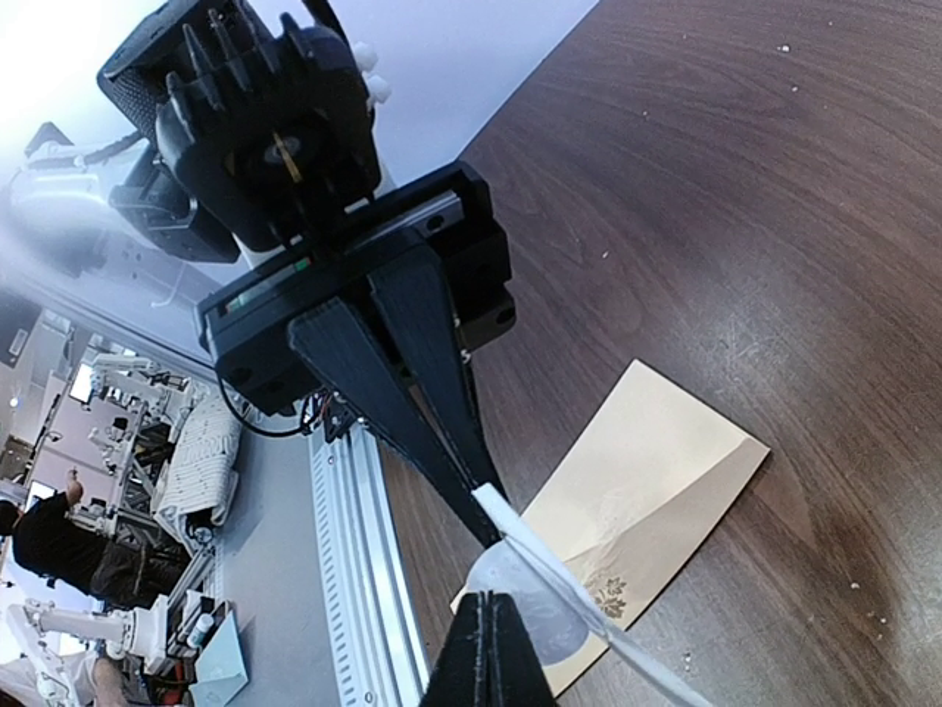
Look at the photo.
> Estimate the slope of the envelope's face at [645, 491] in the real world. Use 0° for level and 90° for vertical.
1 deg
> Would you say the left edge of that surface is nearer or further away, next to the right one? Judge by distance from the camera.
further away
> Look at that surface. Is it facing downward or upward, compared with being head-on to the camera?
up
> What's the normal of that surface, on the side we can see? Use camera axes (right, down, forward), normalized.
(-0.73, -0.38, -0.57)
